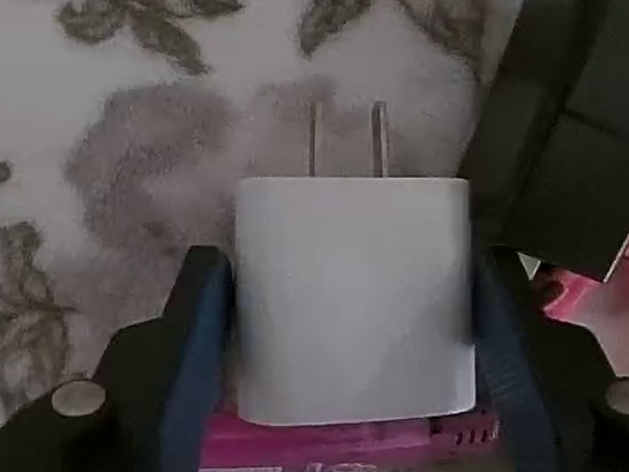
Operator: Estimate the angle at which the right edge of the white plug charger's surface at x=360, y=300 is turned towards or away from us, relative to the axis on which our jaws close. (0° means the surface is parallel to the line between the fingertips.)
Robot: Away from us by 10 deg.
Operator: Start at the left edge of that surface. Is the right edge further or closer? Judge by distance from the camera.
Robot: Further.
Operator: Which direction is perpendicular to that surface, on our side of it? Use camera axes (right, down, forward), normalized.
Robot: x=0.14, y=-0.07, z=-0.99
